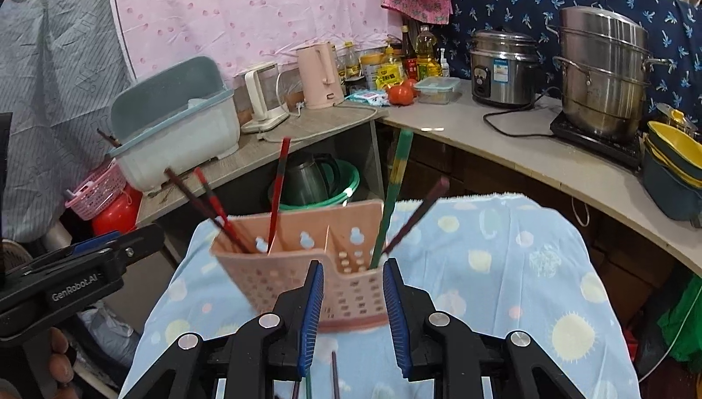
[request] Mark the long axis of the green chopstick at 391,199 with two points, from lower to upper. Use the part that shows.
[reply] 372,269 and 407,129
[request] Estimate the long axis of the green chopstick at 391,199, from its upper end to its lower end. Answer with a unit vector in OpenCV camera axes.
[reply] [-0.09, 0.74, 0.66]
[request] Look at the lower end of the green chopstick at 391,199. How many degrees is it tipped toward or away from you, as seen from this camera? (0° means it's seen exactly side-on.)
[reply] 43 degrees away
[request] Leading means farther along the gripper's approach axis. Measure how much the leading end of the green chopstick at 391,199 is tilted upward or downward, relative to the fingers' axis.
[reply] 63 degrees down
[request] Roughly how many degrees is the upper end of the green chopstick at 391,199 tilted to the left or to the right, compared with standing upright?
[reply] 16 degrees right
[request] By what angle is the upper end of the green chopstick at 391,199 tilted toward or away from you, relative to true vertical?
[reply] 5 degrees toward
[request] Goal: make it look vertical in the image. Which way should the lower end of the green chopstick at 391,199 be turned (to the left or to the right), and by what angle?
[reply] Turn it 14 degrees right
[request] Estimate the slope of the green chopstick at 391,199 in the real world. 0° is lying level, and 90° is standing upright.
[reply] 73 degrees
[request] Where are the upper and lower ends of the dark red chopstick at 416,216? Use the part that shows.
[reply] 448,178 and 384,253
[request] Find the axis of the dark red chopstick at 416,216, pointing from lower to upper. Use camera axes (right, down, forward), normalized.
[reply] [0.30, -0.60, -0.75]
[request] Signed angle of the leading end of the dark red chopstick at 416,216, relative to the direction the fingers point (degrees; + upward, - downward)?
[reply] -53
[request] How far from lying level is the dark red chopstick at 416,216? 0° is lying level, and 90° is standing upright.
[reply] 58 degrees
